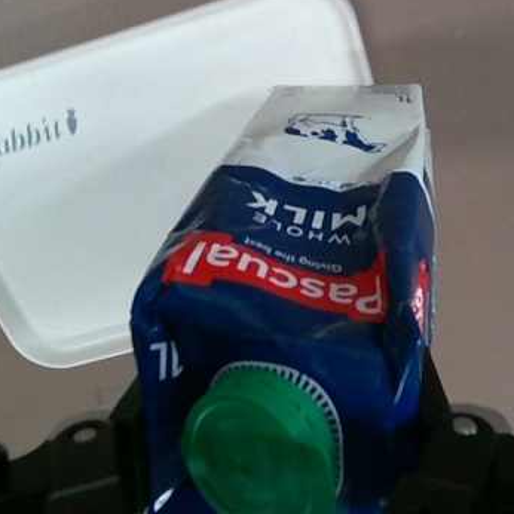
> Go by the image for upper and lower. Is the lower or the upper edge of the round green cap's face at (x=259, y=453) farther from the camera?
the lower edge
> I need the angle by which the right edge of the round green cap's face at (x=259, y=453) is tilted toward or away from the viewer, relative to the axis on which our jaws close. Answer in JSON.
{"direction": "toward", "degrees": 12}
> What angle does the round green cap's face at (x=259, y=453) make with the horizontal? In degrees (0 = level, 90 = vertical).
15 deg
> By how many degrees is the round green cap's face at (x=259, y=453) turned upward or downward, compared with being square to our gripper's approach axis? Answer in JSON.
{"direction": "down", "degrees": 8}
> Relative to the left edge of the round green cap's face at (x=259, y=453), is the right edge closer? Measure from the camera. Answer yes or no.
yes
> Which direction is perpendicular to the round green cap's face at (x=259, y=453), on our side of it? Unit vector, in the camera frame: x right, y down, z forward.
(-0.31, 0.39, -0.87)
